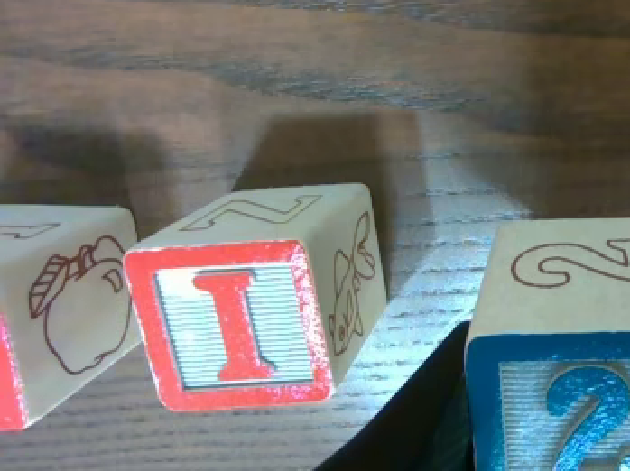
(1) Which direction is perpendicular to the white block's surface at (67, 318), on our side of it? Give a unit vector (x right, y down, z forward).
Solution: (0.92, 0.03, -0.40)
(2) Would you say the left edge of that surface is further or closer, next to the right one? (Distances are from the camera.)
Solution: Closer.
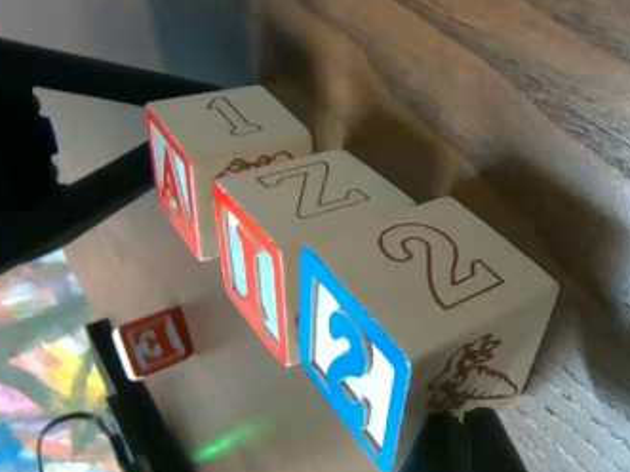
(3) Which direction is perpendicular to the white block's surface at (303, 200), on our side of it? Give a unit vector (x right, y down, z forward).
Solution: (-0.02, -0.80, -0.60)
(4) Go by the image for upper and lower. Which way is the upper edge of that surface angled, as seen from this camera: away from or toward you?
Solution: Away from me.
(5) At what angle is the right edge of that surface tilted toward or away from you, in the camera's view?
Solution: 3° toward me.
